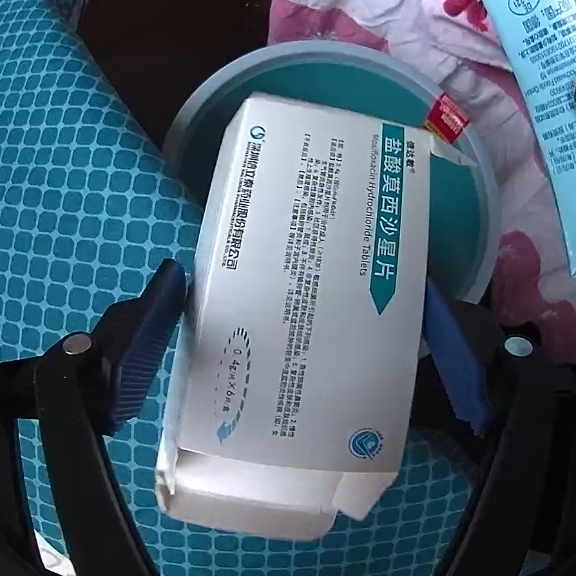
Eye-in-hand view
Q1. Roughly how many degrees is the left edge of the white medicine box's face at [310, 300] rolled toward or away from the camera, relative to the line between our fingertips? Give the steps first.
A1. Normal (right, down, forward): [0.09, -0.07, -0.99]
Line between the fingertips: [1.00, 0.00, 0.00]
Result: Toward the camera by 5°.

